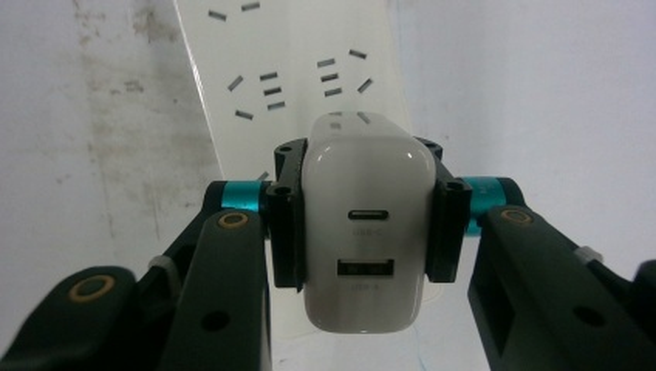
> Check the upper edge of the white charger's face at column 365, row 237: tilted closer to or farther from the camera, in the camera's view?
closer to the camera
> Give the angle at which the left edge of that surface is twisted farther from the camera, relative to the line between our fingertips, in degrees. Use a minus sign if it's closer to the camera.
1
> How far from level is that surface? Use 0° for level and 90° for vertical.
9 degrees
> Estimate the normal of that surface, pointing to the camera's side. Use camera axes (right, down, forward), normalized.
(-0.01, 0.26, -0.97)
